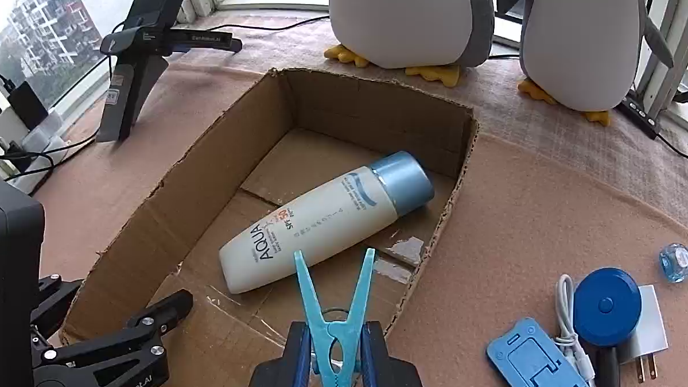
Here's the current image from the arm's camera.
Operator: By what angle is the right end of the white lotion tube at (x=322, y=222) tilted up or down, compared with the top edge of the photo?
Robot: up by 27 degrees
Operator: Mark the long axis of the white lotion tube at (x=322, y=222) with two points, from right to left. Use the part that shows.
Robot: (x=424, y=171) and (x=220, y=274)
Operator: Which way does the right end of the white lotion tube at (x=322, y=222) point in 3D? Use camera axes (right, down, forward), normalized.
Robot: (0.89, -0.45, 0.08)
